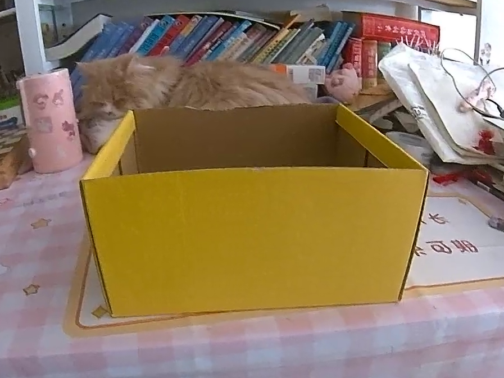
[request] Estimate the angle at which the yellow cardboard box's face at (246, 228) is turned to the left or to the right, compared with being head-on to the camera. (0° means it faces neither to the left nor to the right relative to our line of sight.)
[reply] To the right by 7 deg
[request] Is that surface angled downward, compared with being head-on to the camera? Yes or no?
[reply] Yes
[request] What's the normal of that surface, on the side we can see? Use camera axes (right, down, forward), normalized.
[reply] (0.12, 0.41, -0.91)
